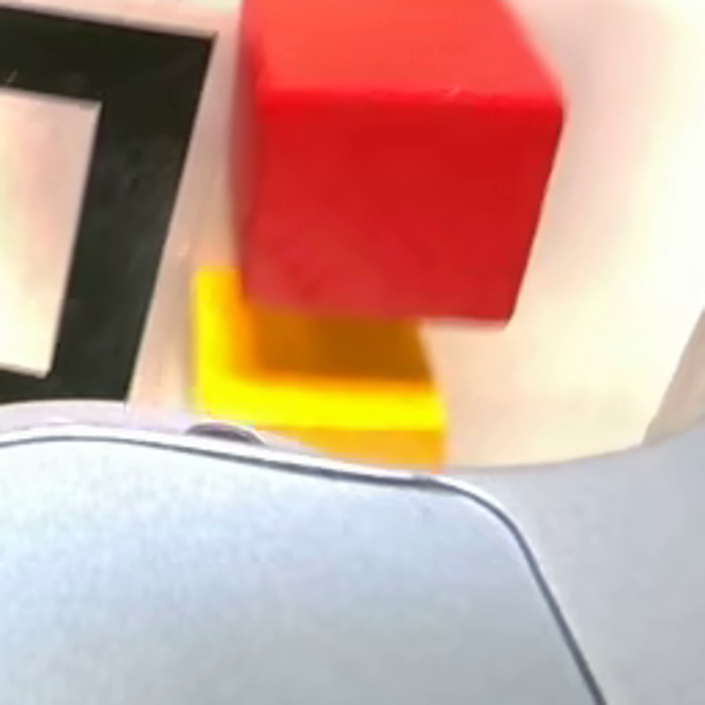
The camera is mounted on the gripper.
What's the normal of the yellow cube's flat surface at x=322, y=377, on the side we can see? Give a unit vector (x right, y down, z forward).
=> (0.12, -0.60, -0.79)
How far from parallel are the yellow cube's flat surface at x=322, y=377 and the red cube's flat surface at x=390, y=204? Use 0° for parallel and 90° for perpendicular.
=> 79 degrees
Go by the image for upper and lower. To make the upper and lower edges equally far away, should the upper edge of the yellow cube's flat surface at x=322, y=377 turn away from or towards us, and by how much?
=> Turn it 36 degrees towards us
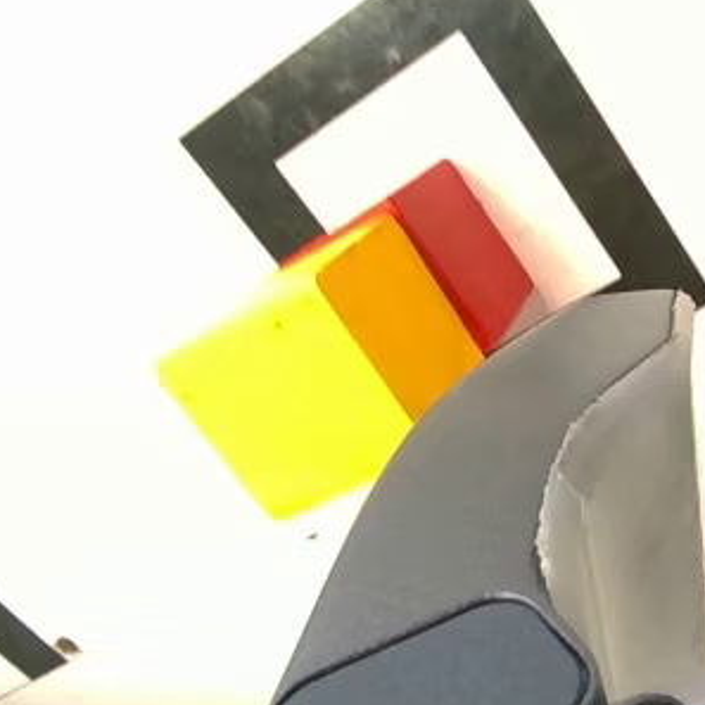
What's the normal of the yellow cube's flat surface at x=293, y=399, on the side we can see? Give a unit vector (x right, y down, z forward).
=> (-0.39, 0.38, -0.84)
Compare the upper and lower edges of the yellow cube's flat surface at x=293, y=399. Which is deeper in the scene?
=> The lower edge
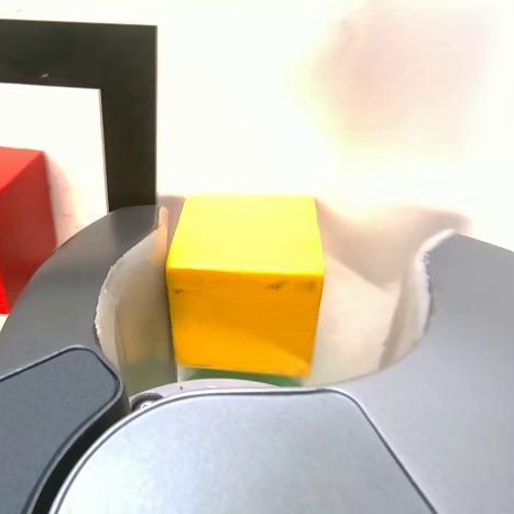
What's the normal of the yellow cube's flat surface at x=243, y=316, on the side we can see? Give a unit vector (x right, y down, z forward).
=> (0.00, 0.51, -0.86)
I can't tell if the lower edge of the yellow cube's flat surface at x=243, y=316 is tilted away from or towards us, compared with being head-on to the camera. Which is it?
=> Away from us
